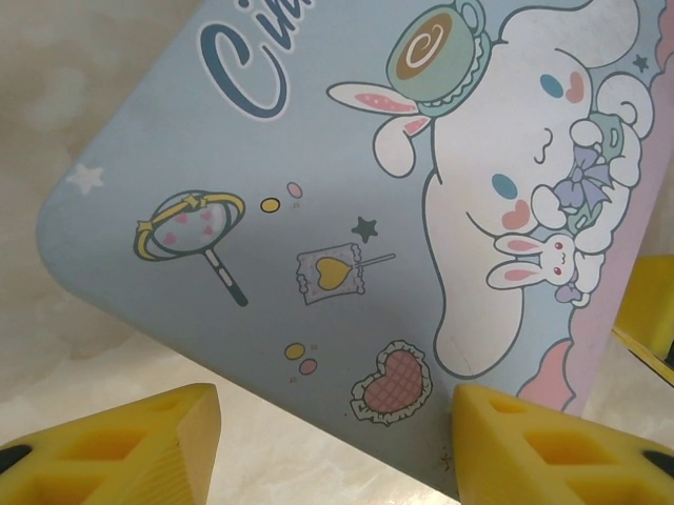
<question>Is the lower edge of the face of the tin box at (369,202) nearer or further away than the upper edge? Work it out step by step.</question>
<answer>Normal (right, down, forward): [0.29, -0.11, -0.95]
Result: nearer</answer>
